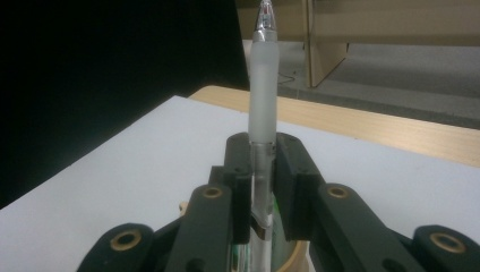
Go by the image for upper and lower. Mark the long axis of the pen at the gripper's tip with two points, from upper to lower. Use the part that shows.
(x=265, y=0) and (x=260, y=271)
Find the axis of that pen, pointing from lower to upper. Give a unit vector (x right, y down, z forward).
x=0.01, y=-0.99, z=-0.13
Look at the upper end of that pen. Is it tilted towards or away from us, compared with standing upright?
away
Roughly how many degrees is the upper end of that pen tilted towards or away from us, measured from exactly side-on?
towards by 10°
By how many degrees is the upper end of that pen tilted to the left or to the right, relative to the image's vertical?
right by 1°
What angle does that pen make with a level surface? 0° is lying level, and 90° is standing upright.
58°
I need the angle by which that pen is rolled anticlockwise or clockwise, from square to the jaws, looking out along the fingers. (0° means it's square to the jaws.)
0°
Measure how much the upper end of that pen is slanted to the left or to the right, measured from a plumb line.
right by 14°
